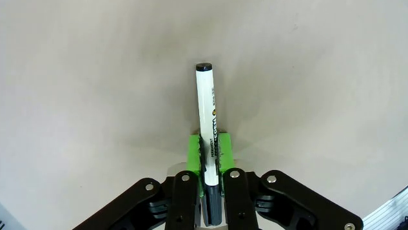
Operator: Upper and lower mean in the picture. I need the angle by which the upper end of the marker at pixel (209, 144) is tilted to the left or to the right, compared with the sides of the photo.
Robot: 4 degrees to the left.
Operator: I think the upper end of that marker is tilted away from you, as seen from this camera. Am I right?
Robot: No.
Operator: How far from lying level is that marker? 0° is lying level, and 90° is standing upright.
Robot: 10 degrees.
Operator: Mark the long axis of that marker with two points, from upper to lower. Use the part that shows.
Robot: (203, 63) and (214, 225)
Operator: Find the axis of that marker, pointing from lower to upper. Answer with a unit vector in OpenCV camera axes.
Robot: x=-0.06, y=-0.96, z=-0.28
